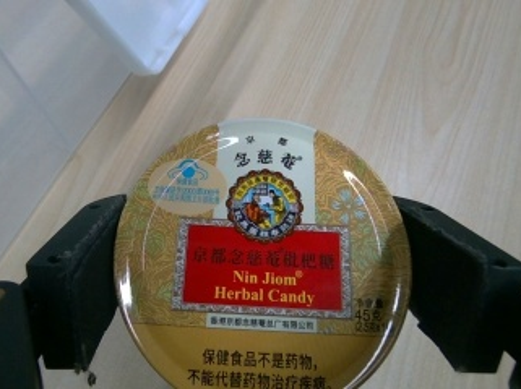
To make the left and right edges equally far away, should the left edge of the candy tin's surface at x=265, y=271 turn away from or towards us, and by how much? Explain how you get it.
Normal (right, down, forward): x=0.09, y=-0.23, z=-0.97
Result: Turn it 6° away from us.

